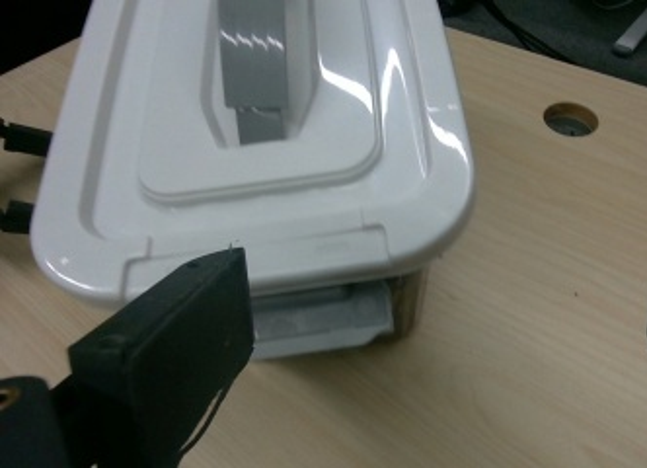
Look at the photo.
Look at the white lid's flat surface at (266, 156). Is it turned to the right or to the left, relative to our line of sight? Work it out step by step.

Normal (right, down, forward): x=-0.22, y=-0.40, z=-0.89
Result: to the left

